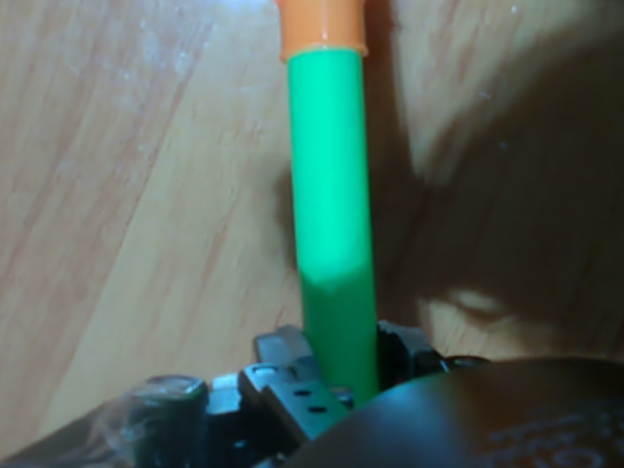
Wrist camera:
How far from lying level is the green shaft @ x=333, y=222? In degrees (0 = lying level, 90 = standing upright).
22°
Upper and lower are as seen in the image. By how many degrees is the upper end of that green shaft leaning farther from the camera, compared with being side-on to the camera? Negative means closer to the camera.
4
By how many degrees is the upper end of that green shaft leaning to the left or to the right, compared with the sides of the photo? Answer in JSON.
{"direction": "left", "degrees": 4}
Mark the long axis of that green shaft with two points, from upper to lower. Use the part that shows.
x=322, y=49 and x=346, y=401
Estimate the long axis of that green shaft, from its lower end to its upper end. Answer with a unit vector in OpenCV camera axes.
(-0.06, -1.00, 0.05)
